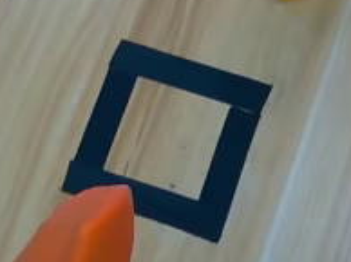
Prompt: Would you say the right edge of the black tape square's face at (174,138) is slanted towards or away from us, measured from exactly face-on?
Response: towards

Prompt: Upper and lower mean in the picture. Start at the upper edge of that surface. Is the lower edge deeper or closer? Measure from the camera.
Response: closer

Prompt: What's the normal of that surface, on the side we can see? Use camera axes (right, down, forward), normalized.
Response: [-0.23, -0.25, -0.94]

